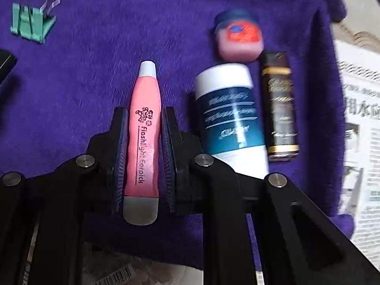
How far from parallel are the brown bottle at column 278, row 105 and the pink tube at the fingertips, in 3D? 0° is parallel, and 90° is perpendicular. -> 6°
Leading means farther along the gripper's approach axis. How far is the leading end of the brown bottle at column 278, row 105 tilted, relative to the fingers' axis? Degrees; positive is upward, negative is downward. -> 46
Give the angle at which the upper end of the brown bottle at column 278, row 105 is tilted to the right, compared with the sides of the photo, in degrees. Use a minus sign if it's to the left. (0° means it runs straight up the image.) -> -4
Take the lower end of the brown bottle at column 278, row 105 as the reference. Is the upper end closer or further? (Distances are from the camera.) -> further
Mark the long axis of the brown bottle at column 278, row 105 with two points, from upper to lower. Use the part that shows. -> column 272, row 50 and column 280, row 160
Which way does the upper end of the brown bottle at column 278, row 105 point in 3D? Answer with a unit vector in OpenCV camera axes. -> [0.07, -0.98, 0.16]
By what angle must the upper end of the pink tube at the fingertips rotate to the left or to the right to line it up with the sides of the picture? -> turn it left by 3°
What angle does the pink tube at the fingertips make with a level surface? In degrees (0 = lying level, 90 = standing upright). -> 2°
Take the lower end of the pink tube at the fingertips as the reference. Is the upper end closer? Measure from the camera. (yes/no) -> no
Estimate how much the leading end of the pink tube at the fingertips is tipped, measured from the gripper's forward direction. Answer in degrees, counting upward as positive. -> 41
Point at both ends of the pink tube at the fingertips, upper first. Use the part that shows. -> column 147, row 61 and column 139, row 225
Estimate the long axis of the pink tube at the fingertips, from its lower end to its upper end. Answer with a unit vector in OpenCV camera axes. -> [-0.03, -0.97, 0.23]
